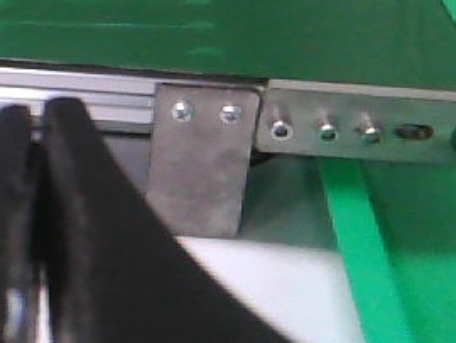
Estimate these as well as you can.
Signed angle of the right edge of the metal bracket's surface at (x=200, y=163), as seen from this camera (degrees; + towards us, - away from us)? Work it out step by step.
Normal (right, down, forward): [0.07, 0.72, -0.69]
Result: -4
